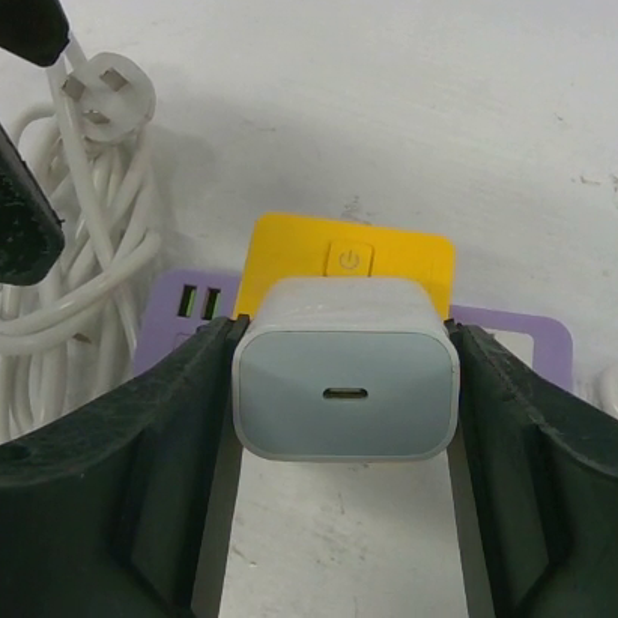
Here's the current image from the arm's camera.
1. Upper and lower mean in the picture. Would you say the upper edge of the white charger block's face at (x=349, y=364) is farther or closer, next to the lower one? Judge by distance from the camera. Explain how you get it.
Normal (right, down, forward): x=-0.09, y=0.23, z=-0.97
Result: Closer.
